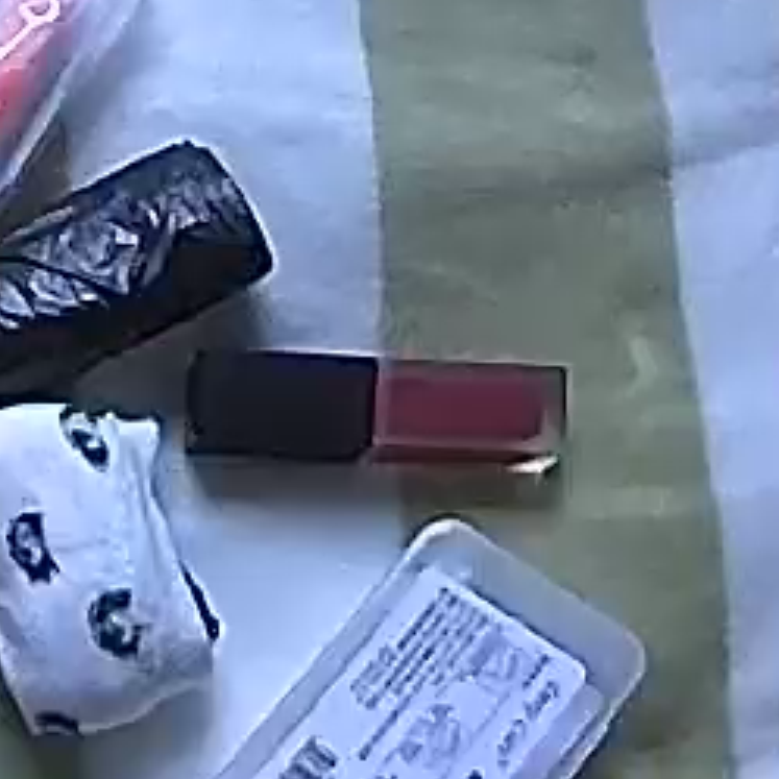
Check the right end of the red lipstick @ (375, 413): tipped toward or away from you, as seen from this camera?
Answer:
away from me
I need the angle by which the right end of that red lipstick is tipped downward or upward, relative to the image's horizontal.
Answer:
3 deg downward
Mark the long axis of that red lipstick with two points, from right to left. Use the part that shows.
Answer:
(566, 421) and (184, 401)
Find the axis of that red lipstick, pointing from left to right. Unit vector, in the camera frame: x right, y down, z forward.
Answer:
(0.98, 0.07, 0.17)
